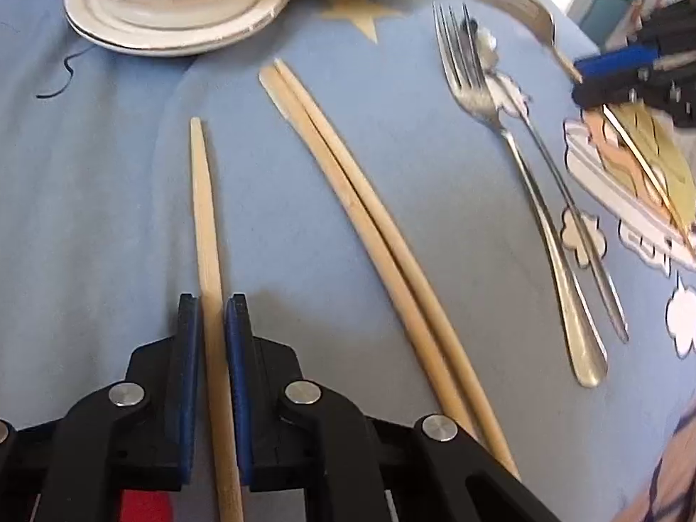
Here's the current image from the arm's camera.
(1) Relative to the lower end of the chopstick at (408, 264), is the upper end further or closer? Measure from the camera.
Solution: further
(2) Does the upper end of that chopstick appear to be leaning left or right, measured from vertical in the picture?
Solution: left
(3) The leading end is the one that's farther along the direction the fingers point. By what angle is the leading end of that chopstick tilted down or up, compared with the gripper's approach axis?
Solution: 45° up
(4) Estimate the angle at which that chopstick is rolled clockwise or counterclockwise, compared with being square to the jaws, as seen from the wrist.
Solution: 29° counterclockwise
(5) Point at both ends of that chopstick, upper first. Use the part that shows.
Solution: (276, 59) and (509, 480)
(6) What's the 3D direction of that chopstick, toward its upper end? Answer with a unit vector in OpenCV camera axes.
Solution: x=-0.47, y=-0.85, z=0.21
